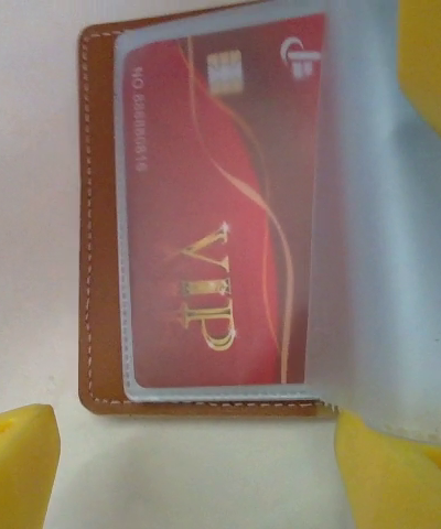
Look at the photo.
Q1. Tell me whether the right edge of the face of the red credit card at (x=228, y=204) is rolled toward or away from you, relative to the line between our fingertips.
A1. Toward me.

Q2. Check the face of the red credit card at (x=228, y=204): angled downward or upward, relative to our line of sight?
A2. Upward.

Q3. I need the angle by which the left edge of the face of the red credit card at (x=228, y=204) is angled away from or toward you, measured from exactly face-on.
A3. 10° away from me.

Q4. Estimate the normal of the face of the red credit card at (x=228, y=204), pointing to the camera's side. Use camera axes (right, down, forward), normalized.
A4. [-0.19, -0.08, -0.98]

